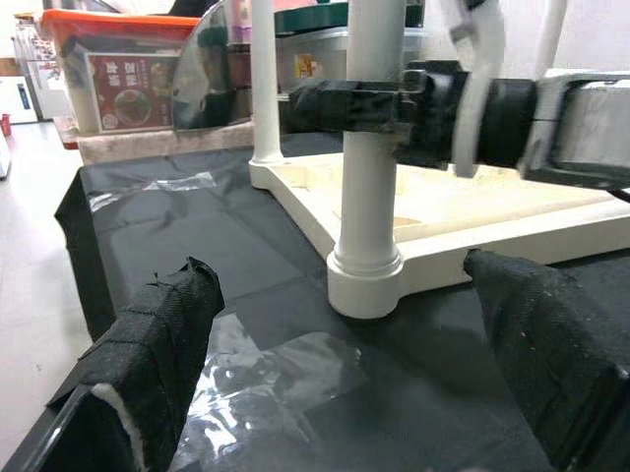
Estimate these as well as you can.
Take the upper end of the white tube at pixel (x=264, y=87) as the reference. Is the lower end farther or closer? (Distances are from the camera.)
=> farther
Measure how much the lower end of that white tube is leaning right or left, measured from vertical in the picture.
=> 3° right
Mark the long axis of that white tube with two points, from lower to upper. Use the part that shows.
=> (x=267, y=164) and (x=260, y=0)
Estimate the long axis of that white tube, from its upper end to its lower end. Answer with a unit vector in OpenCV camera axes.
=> [-0.01, 0.87, 0.50]
